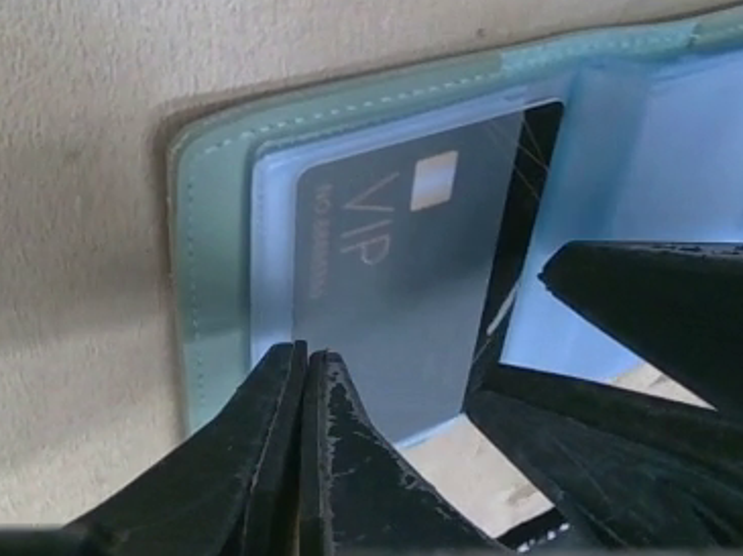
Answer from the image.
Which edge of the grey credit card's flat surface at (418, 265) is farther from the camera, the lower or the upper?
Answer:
lower
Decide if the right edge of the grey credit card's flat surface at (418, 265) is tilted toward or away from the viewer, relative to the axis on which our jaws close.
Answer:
away
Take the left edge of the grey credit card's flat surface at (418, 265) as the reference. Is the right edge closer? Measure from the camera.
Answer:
no
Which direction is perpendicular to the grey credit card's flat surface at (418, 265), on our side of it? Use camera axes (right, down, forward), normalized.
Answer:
(0.46, 0.62, -0.63)
